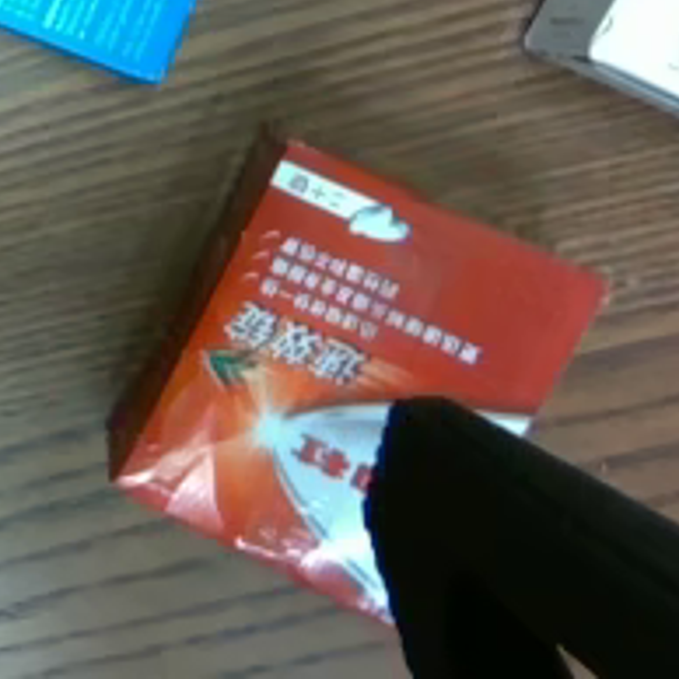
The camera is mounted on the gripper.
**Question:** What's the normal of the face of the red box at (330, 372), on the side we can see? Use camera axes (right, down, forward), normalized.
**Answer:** (0.24, 0.28, -0.93)

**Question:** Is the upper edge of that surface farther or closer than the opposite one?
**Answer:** closer

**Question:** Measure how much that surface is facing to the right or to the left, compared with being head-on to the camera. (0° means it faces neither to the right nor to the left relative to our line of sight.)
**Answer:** 14° right

